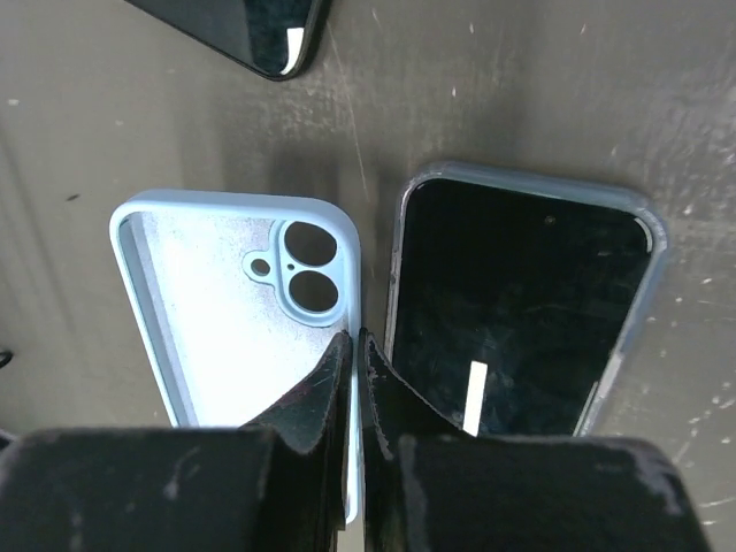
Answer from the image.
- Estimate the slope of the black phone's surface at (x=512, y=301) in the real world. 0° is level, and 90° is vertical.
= 1 degree
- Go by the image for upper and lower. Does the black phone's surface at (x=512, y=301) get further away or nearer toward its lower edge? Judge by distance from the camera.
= further away
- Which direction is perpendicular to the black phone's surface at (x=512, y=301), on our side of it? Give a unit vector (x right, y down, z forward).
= (-0.38, 0.45, -0.80)
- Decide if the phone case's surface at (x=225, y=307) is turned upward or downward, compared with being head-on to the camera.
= downward
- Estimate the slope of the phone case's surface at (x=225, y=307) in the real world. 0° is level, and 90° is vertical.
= 14 degrees
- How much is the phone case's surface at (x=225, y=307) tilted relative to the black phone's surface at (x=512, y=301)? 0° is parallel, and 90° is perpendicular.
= 15 degrees
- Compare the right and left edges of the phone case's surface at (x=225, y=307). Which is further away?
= the left edge
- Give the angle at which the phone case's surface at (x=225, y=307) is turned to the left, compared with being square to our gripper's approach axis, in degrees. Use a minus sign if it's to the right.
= 9
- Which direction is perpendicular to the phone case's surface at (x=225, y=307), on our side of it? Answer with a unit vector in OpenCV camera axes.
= (-0.14, 0.52, -0.84)
